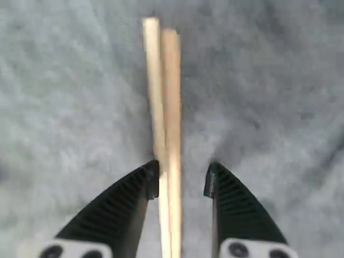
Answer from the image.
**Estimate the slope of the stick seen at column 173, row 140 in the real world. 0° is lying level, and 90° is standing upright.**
0 degrees

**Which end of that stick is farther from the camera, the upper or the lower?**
lower

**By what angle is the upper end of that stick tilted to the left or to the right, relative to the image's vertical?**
2 degrees left

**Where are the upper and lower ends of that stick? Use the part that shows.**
column 170, row 28 and column 176, row 257

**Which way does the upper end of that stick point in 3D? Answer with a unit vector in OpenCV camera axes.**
[-0.03, -0.90, -0.44]

